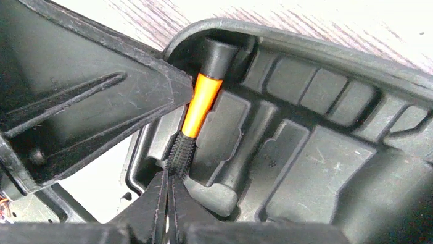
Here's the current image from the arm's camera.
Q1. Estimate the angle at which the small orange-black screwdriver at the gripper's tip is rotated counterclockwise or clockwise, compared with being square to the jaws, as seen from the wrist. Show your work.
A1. Ends: upper (224, 42); lower (173, 175)
Axis, lower to upper (right, down, forward): [0.37, -0.86, -0.34]
Fingers: [-0.10, -0.70, 0.70]
Result: clockwise by 18 deg

